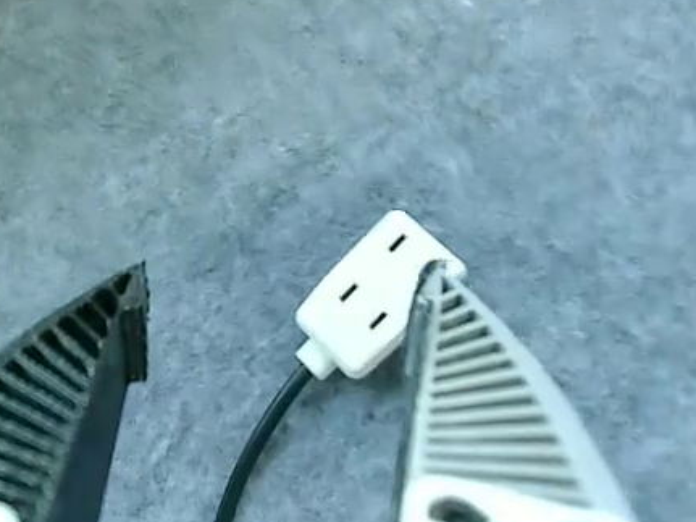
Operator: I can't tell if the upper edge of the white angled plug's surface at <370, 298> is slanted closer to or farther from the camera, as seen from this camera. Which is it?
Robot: Farther.
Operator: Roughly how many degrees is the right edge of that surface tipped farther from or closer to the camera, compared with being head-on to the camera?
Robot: Closer by 2°.
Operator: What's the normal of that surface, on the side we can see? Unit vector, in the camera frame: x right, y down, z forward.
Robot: (-0.06, -0.19, -0.98)
